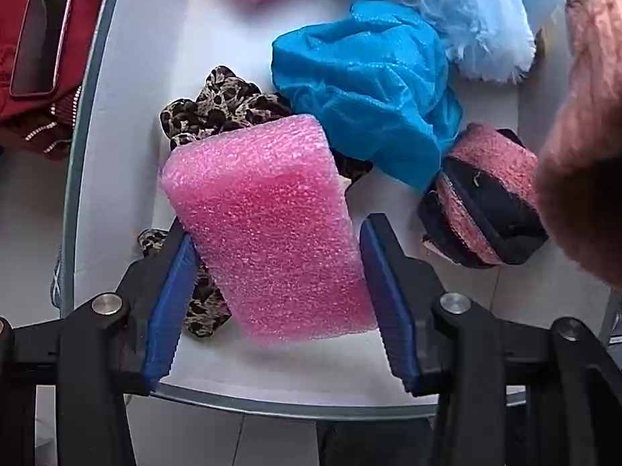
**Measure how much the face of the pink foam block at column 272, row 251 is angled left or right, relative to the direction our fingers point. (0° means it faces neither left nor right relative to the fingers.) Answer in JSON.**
{"direction": "none", "degrees": 0}

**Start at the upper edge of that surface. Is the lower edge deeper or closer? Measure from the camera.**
Deeper

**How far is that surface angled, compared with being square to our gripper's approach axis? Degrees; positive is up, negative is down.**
-3

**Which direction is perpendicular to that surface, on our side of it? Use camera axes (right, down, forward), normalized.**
[0.07, 0.56, -0.82]

